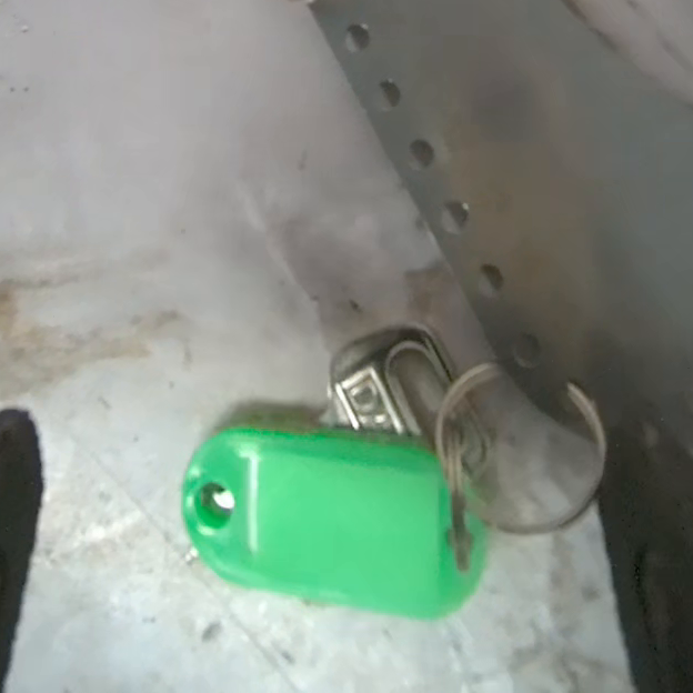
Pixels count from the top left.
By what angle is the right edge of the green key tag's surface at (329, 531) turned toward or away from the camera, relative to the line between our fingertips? 16 deg toward the camera
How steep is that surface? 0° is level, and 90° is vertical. 0 deg
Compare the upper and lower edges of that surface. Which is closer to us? The upper edge
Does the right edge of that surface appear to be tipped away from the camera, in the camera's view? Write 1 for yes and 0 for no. 0
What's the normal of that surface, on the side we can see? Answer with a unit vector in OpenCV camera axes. x=-0.23, y=0.28, z=-0.93
